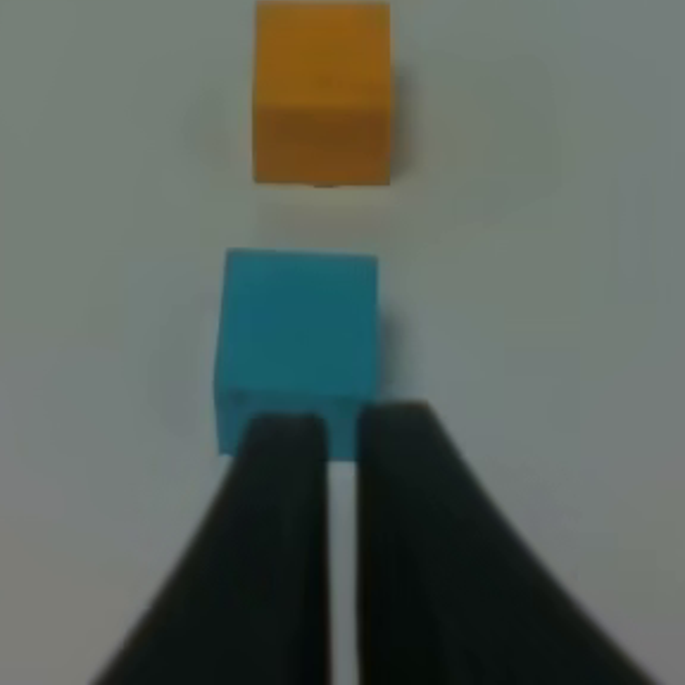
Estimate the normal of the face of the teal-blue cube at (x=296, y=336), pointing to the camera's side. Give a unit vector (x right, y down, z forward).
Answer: (0.05, -0.47, -0.88)
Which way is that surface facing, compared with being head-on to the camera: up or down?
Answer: up
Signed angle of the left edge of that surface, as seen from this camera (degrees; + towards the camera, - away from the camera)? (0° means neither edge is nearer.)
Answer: 1
